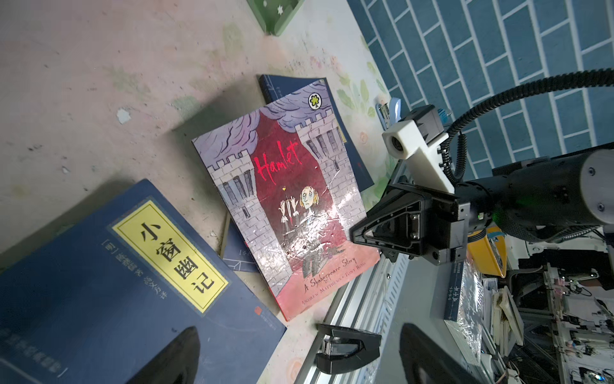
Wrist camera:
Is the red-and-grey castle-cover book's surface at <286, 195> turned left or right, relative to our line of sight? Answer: Right.
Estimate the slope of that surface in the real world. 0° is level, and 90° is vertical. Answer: 28°.
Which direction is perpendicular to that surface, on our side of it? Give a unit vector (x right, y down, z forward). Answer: x=0.37, y=0.09, z=-0.93
